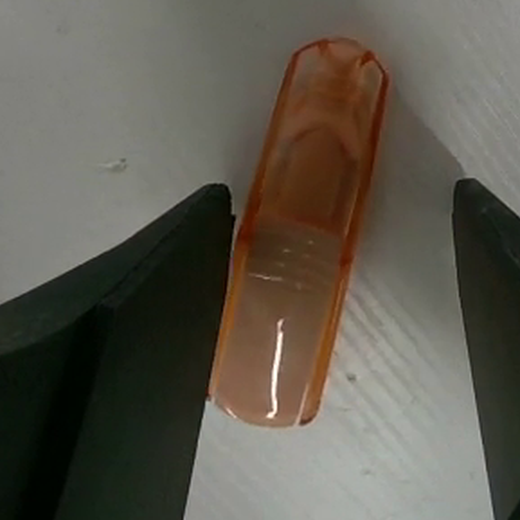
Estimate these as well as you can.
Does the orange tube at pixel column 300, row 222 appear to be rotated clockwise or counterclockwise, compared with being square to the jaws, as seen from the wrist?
clockwise

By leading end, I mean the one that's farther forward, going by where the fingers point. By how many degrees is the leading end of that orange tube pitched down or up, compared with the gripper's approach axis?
50 degrees up

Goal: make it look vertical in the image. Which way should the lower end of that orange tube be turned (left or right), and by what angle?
turn it 13 degrees right

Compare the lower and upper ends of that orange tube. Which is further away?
the lower end

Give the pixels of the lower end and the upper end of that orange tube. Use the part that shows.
column 255, row 423 and column 341, row 38

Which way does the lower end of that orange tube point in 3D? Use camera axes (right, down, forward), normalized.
x=-0.18, y=0.90, z=0.40

